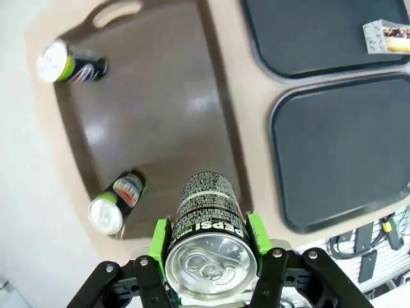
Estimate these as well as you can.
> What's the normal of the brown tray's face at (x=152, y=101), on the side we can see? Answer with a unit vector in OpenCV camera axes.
[-0.07, 0.29, -0.96]
